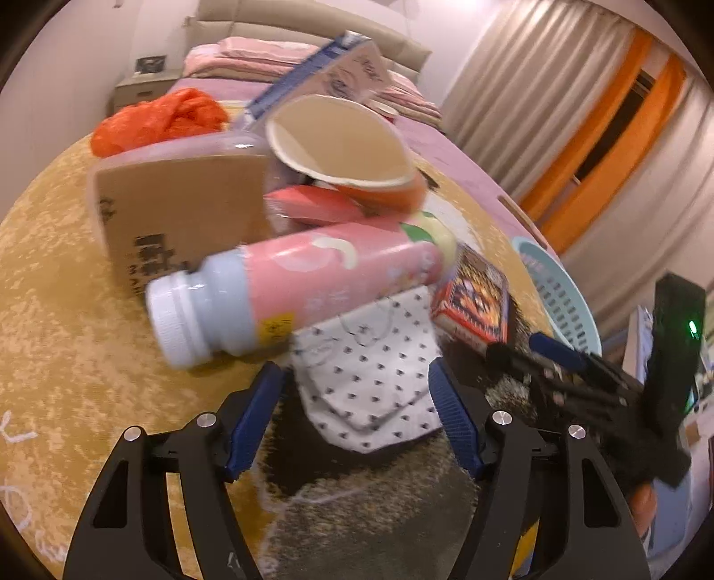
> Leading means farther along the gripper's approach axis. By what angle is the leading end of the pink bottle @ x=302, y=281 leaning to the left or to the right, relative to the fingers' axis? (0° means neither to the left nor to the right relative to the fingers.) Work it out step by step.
Ends: right x=455, y=237; left x=153, y=332
Axis, left to right (right, down, forward): x=0.80, y=-0.29, z=0.52
Fingers: x=-0.01, y=-0.24, z=0.97
Result: right by 55 degrees
